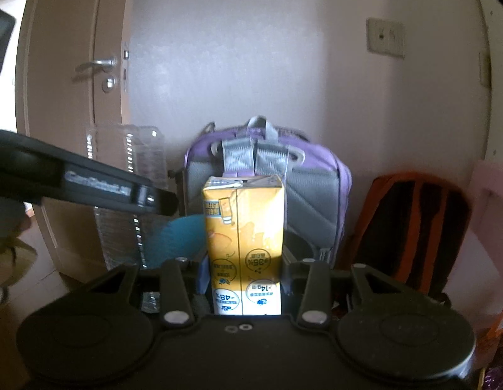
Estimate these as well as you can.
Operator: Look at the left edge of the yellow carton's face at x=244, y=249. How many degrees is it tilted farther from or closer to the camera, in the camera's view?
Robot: Farther from the camera by 2°.
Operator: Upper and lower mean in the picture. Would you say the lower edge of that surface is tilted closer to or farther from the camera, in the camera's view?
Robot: Farther from the camera.
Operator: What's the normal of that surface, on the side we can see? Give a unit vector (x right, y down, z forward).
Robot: [-0.01, 0.22, -0.98]
